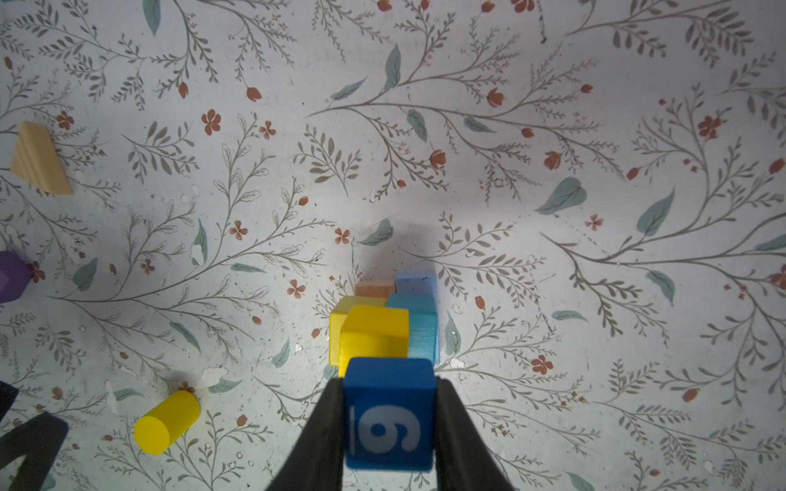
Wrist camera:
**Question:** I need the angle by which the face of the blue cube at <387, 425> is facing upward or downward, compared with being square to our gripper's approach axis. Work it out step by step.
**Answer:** Normal (right, down, forward): x=-0.01, y=0.08, z=-1.00
Fingers: x=-0.02, y=-0.47, z=0.88
Result: 24 degrees up

